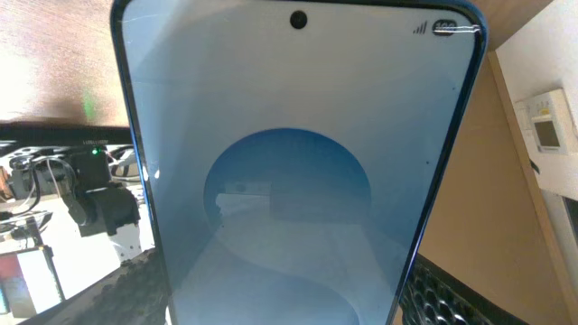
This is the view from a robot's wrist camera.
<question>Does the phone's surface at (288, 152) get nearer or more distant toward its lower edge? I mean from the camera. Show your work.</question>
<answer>Normal (right, down, forward): [-0.03, 0.41, -0.91]
Result: More distant</answer>
